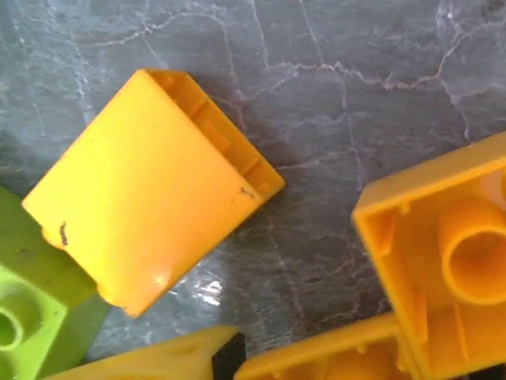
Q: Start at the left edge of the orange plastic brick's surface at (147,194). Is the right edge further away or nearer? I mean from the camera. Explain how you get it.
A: Normal (right, down, forward): x=-0.35, y=0.23, z=-0.91
Result: nearer
